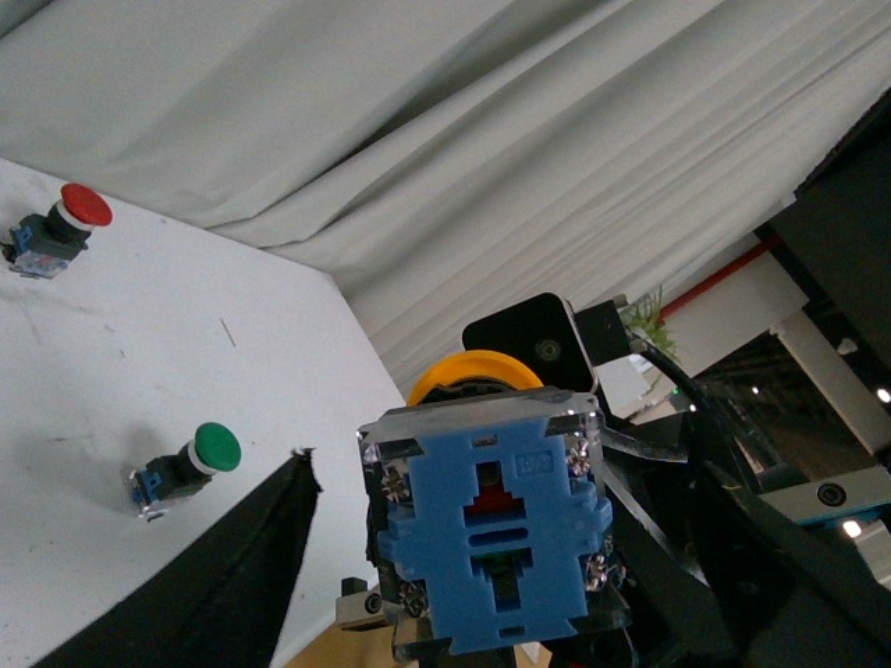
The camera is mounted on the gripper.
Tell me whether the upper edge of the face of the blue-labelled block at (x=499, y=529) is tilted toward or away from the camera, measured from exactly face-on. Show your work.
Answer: Normal (right, down, forward): (0.04, 0.10, -0.99)
Result: Toward.
